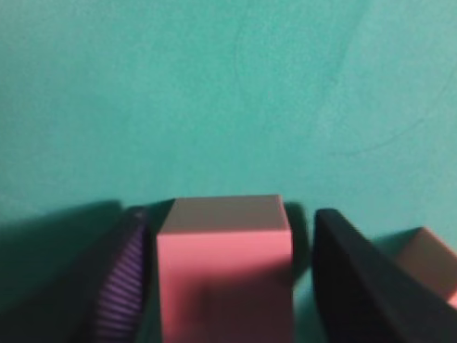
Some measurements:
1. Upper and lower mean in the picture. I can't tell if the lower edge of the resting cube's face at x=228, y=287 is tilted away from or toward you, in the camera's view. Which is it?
Away.
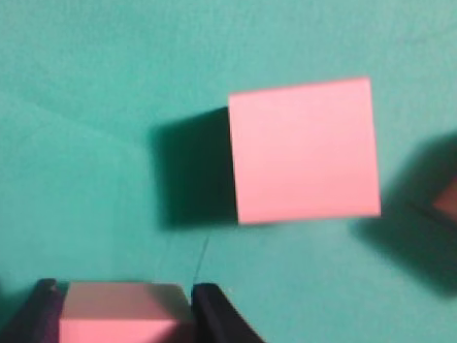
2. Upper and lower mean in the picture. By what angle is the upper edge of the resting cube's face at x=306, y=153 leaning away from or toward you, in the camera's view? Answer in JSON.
{"direction": "none", "degrees": 0}
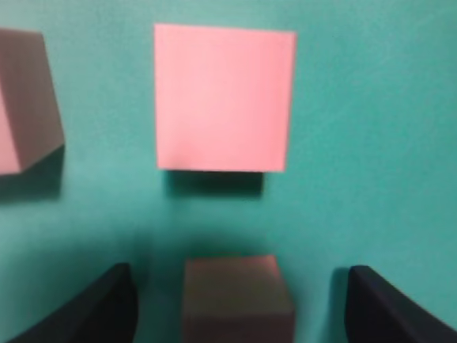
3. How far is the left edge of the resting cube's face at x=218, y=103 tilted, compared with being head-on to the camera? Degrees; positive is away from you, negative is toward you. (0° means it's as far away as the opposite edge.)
-2
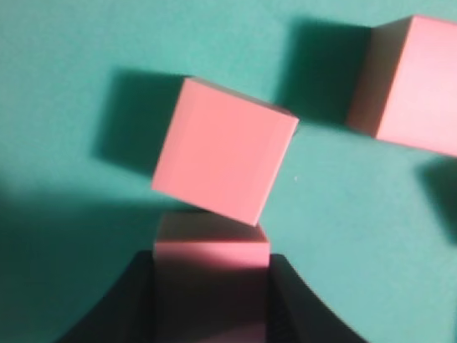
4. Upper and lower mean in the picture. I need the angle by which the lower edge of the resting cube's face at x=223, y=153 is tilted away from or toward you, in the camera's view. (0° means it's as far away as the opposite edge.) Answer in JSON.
{"direction": "away", "degrees": 13}
